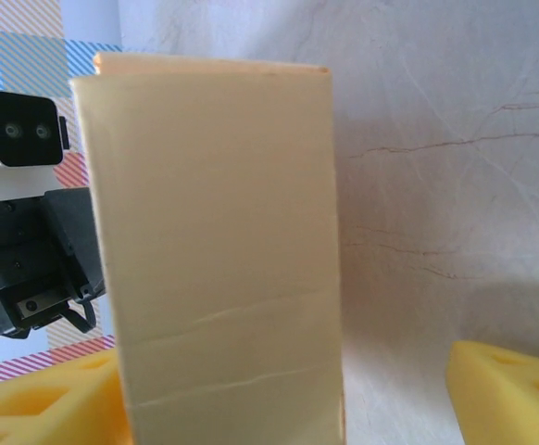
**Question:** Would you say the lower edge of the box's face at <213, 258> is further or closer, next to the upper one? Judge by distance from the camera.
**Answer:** further

